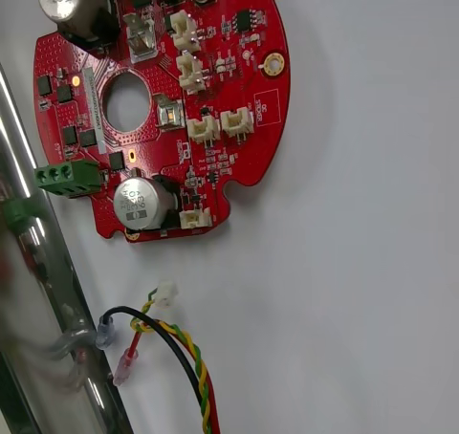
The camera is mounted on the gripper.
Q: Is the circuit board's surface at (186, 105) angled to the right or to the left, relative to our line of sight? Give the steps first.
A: Normal (right, down, forward): (-0.28, 0.02, -0.96)
Result: left
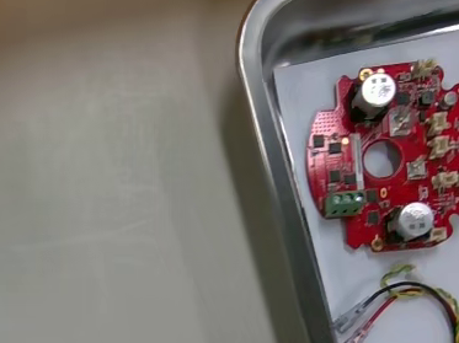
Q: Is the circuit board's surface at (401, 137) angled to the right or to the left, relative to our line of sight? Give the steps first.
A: Normal (right, down, forward): (0.14, -0.30, -0.94)
Result: right
